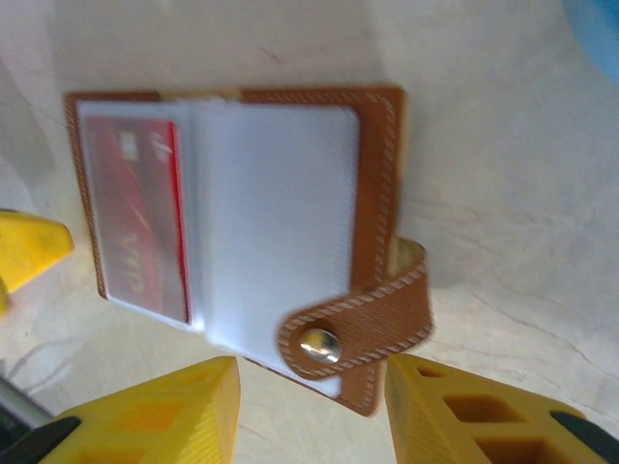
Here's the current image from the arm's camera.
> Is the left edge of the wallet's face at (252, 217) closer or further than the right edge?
further
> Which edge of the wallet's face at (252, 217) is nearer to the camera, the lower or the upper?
upper
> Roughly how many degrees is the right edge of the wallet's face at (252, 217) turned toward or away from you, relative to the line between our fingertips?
toward by 29°
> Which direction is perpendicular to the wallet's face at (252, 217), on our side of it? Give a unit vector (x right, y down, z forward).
[-0.49, 0.24, -0.84]
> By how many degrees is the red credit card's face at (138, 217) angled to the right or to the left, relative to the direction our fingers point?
left by 28°
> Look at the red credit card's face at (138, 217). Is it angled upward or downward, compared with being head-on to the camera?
down
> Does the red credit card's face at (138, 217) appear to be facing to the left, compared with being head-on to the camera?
yes
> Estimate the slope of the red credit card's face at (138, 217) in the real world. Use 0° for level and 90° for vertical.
2°
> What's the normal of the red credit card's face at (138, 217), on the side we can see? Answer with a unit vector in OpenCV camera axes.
[-0.46, 0.26, -0.85]
